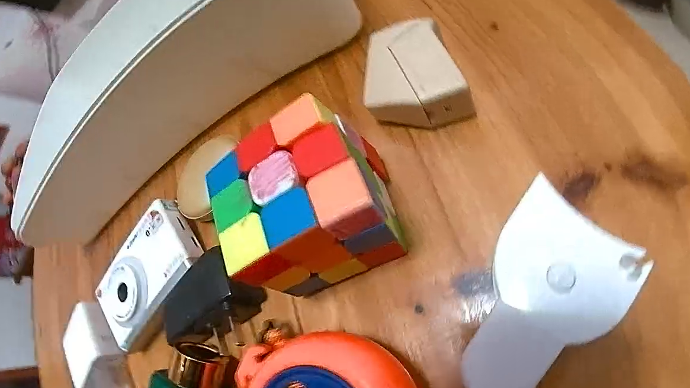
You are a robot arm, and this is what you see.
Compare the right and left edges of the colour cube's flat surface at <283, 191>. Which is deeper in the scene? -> the left edge
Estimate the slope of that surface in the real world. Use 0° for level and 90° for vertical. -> 5°
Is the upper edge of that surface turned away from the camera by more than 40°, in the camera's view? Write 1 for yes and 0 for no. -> 0
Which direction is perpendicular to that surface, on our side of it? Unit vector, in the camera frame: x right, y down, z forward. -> [-0.35, -0.36, -0.87]
